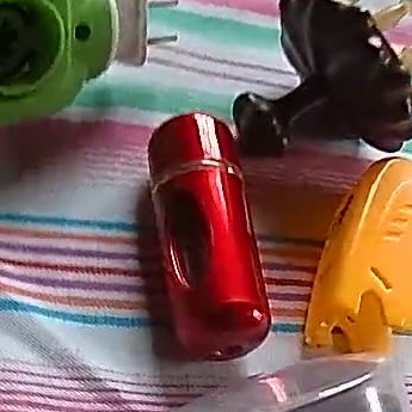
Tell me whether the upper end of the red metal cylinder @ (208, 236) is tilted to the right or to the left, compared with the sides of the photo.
Left
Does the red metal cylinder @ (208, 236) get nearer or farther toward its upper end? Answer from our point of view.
Farther
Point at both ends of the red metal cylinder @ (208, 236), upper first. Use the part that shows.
(191, 112) and (227, 361)
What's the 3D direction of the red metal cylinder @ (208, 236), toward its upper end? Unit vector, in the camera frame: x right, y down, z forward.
(-0.12, -0.84, 0.54)
